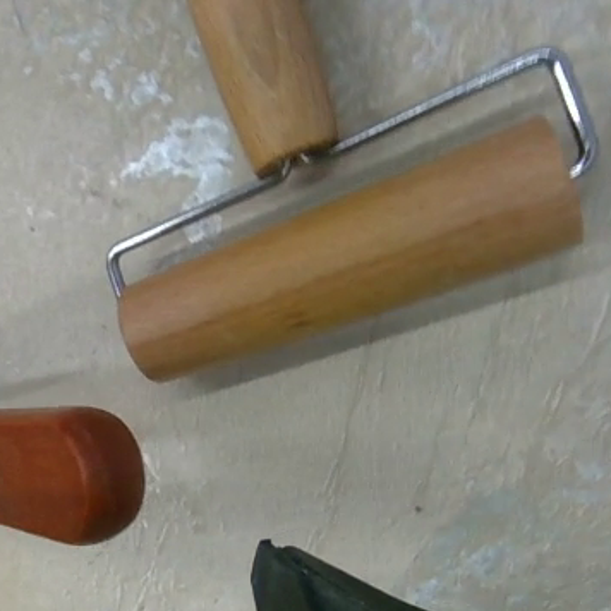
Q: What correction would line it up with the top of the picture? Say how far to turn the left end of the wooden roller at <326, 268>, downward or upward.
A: turn it 20 deg upward
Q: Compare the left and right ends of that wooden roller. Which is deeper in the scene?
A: the left end
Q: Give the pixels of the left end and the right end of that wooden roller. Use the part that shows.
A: <126, 343> and <572, 177>
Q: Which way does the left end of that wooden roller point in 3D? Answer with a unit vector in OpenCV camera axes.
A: [-0.93, 0.32, 0.19]
